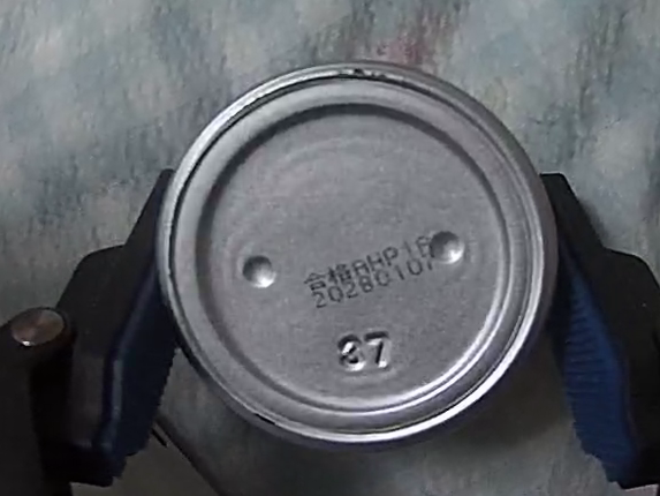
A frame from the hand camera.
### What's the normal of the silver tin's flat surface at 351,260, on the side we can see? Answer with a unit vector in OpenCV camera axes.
[-0.13, 0.10, -0.99]

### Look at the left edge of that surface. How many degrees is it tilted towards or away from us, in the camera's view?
Away by 6°

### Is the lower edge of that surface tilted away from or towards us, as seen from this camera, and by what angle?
Away by 7°

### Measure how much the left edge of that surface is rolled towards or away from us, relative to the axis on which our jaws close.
Away by 5°

